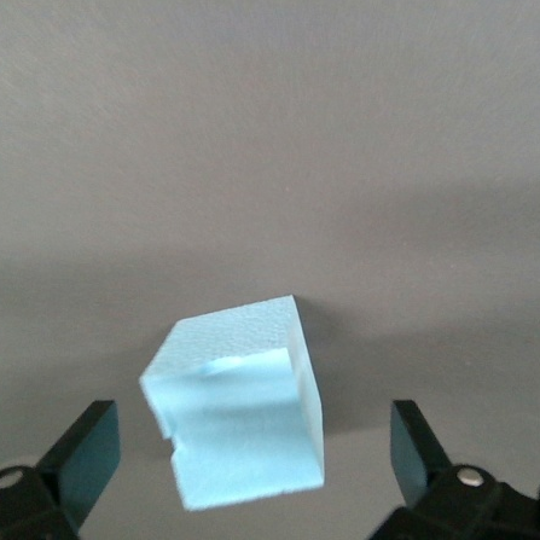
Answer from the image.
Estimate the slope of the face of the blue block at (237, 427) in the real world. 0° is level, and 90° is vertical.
5 degrees

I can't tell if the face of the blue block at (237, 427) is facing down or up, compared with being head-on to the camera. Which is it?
Down

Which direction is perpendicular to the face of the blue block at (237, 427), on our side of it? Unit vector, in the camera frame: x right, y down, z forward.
(-0.04, 0.21, -0.98)

